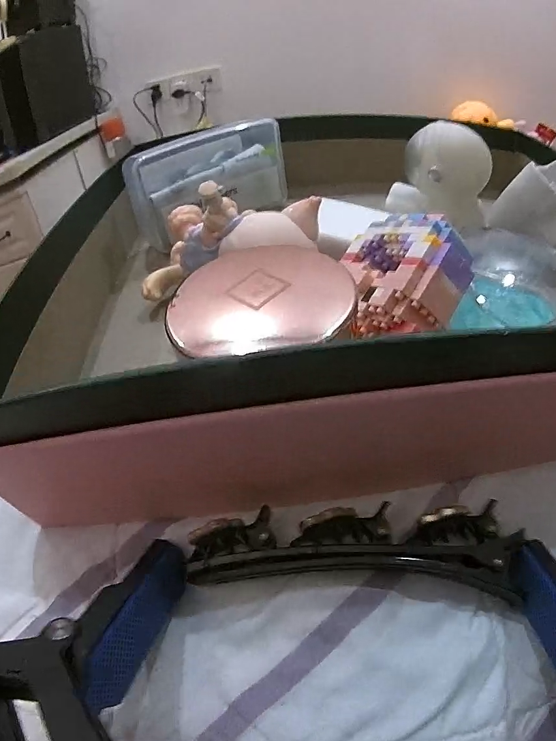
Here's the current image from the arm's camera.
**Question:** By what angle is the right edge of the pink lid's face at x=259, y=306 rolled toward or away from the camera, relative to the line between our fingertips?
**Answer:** 1 degree away

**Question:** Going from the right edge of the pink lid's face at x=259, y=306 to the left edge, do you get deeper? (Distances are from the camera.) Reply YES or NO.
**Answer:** YES

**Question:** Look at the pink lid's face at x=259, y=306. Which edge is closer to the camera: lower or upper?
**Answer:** Lower

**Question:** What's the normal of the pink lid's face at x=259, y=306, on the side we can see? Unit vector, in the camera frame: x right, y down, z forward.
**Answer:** x=-0.11, y=-0.64, z=-0.76

